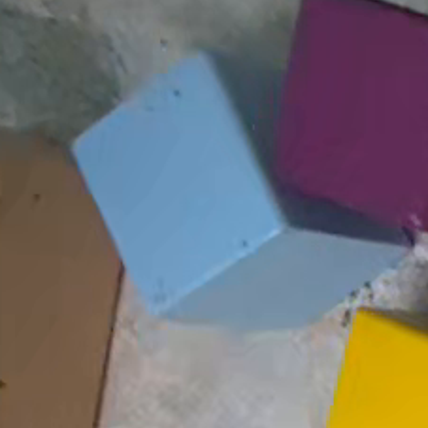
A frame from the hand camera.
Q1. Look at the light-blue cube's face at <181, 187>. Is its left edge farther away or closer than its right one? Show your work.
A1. Normal (right, down, forward): [-0.67, -0.07, -0.74]
Result: Farther away.

